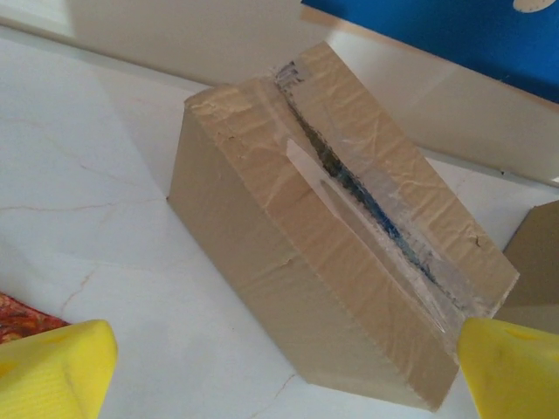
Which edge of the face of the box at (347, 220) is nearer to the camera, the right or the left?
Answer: Left
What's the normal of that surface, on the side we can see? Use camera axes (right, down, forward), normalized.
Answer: (0.35, -0.33, -0.88)
